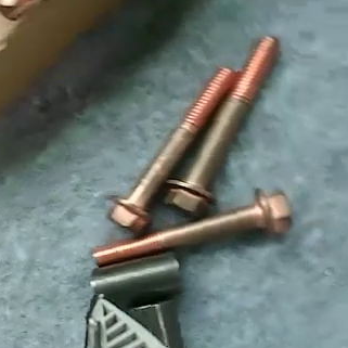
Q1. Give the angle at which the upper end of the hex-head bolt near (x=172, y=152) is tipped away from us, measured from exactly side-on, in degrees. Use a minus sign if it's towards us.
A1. 14

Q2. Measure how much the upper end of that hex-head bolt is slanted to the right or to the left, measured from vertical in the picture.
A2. to the right by 35 deg

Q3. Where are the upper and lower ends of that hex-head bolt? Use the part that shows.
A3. (x=230, y=69) and (x=120, y=225)

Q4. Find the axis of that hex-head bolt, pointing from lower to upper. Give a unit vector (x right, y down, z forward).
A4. x=0.54, y=-0.81, z=0.21

